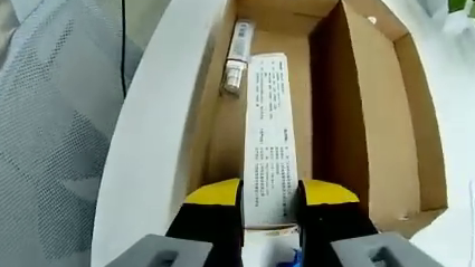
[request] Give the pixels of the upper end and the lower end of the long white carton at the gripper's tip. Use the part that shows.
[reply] 267,52 and 272,230
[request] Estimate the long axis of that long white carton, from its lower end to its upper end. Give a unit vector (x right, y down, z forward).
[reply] x=0.05, y=-0.91, z=0.42
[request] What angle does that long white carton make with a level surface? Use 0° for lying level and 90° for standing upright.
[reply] 6°
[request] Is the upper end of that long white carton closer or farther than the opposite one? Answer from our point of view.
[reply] farther
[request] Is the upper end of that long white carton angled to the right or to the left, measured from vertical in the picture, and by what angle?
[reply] left by 1°
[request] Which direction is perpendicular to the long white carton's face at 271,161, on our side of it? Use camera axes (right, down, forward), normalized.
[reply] x=-0.11, y=-0.42, z=-0.90
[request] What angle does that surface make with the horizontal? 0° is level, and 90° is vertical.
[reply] 9°
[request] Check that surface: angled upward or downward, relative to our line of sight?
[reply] up
